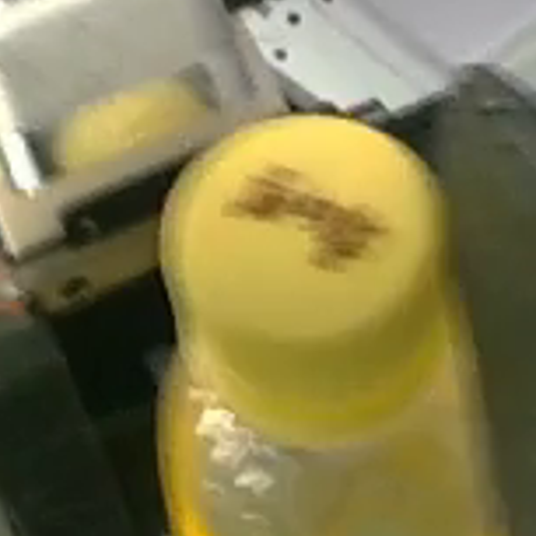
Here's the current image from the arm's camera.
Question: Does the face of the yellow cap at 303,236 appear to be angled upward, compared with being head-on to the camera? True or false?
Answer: True

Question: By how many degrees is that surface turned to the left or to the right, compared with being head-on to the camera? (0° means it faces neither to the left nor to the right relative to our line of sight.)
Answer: Left by 24 degrees

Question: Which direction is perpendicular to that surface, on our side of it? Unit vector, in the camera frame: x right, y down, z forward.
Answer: (-0.40, -0.35, -0.85)

